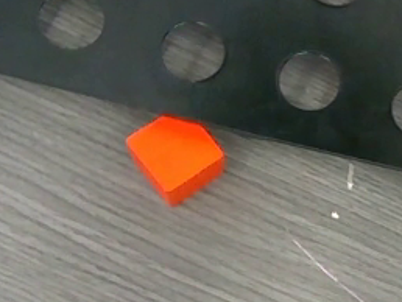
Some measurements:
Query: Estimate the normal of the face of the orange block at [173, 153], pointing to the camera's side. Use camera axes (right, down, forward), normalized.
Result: [-0.11, -0.22, -0.97]
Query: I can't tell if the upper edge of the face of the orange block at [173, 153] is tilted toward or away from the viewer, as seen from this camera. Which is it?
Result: away
